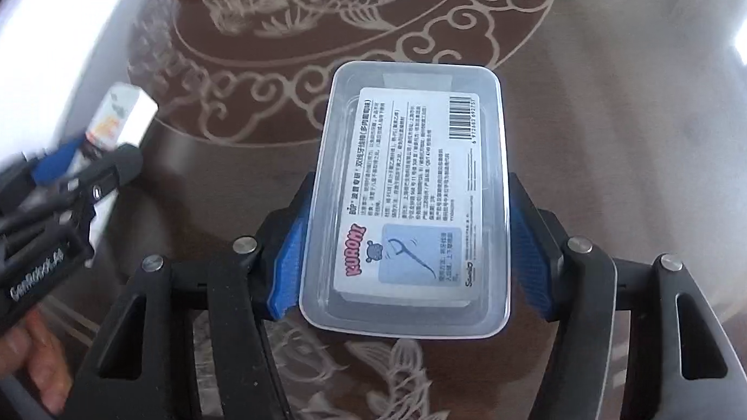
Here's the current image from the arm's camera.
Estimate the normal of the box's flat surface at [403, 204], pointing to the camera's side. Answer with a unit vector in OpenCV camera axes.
(-0.13, -0.19, -0.97)

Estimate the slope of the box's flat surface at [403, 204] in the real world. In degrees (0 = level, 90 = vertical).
3°

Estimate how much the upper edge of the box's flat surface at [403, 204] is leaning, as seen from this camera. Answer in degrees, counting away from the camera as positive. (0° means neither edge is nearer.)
12

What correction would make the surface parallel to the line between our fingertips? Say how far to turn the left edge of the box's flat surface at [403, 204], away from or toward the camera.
Turn it toward the camera by 2°

